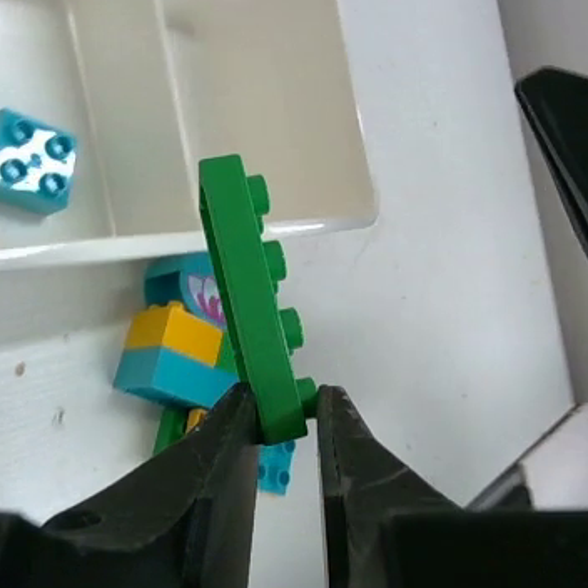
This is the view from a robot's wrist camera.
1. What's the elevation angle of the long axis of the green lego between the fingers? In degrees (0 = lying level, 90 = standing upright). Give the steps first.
Ends: upper x=220, y=157; lower x=289, y=440
Axis, lower to upper (right, down, forward): (-0.23, -0.97, 0.05)
Up: (0.72, -0.12, -0.69)
Result: 5°
